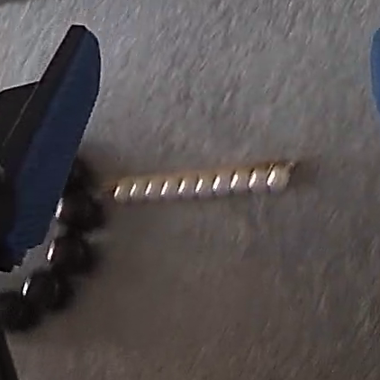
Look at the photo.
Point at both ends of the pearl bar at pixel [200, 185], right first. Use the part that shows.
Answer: [298, 172] and [102, 191]
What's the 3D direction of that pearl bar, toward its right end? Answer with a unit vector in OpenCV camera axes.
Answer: [0.91, -0.09, -0.41]
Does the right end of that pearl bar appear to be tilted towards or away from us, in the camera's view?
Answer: Towards us
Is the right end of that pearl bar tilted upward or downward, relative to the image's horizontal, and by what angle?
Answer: 6 degrees upward
